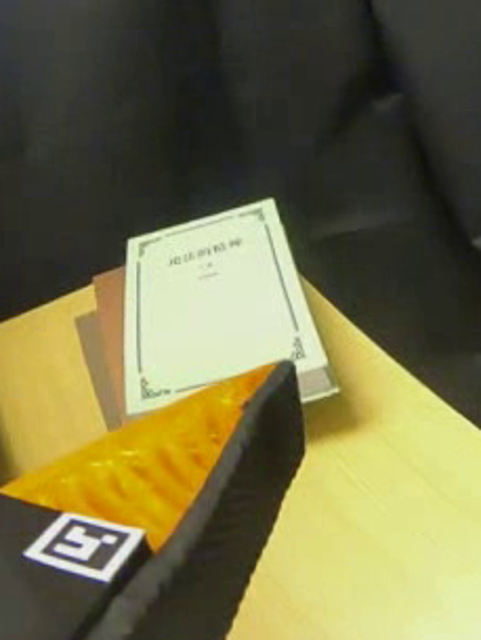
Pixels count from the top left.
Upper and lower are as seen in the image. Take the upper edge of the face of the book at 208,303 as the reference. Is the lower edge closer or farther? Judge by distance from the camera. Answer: Closer
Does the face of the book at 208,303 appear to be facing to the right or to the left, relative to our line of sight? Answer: Left
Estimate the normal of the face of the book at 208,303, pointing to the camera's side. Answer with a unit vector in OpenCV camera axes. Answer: (-0.40, -0.62, -0.68)
